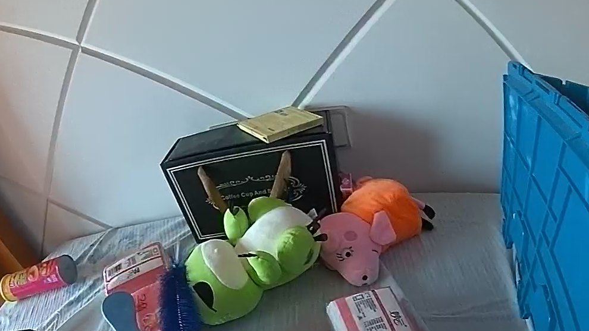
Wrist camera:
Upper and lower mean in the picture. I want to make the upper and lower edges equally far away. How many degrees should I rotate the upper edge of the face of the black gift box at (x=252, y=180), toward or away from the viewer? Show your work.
Normal (right, down, forward): (-0.06, 0.48, -0.88)
Result: Turn it away from the viewer by 31 deg

